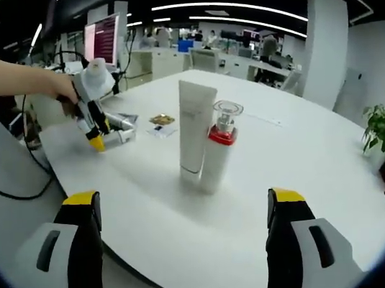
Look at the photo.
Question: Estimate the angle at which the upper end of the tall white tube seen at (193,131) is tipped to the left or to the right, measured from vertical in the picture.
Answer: to the right by 5°

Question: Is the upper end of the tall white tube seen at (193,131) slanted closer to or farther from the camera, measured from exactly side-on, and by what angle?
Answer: closer to the camera by 32°

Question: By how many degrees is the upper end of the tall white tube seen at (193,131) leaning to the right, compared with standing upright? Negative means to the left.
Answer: 0

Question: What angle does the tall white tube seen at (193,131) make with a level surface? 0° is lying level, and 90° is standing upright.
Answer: 84°

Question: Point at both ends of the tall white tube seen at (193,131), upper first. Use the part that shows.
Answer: (197,81) and (188,181)

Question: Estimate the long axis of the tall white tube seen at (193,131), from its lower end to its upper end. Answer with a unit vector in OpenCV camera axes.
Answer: x=0.08, y=-0.84, z=-0.54

